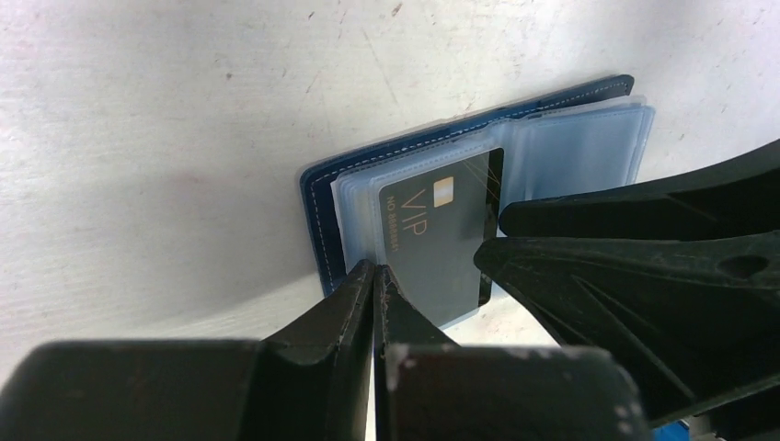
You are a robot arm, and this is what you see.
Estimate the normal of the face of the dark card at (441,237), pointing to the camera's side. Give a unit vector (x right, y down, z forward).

(0.46, 0.46, -0.76)

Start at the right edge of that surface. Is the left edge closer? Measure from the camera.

Yes

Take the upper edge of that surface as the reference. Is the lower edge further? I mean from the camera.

Yes

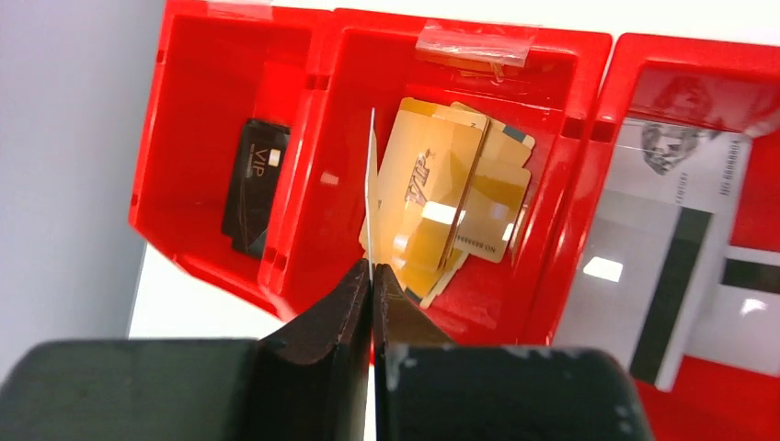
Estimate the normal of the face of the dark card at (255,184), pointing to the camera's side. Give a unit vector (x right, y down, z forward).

(-0.41, -0.01, -0.91)

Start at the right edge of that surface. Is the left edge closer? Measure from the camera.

No

